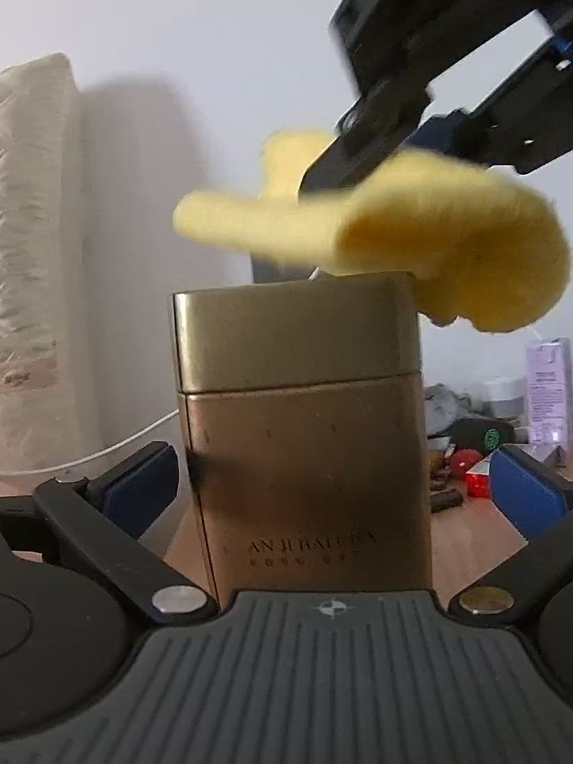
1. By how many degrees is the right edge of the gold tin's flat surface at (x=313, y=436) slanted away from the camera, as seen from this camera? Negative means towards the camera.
-4
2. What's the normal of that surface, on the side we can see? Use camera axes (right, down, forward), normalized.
[-0.12, 0.07, -0.99]
